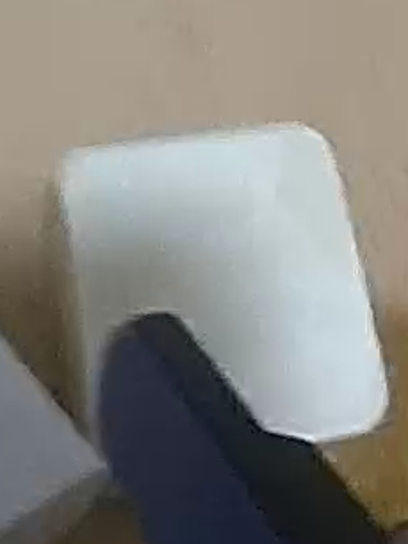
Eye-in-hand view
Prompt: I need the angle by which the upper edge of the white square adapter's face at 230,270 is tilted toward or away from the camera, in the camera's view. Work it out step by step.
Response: Normal (right, down, forward): x=0.22, y=-0.35, z=-0.91
Result: away by 21°

